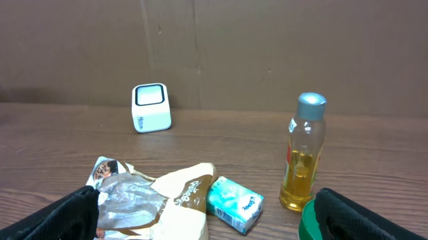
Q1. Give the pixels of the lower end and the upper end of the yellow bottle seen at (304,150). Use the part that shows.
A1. (293,210) and (313,92)

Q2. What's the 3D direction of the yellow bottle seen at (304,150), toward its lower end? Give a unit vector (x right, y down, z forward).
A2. x=0.00, y=0.93, z=0.36

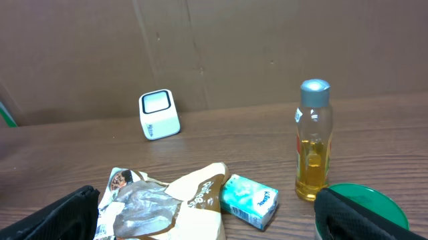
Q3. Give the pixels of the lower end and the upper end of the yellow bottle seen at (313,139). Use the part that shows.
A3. (310,201) and (315,79)

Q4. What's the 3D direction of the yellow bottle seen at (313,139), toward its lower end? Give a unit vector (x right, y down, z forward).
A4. x=0.13, y=0.92, z=0.36

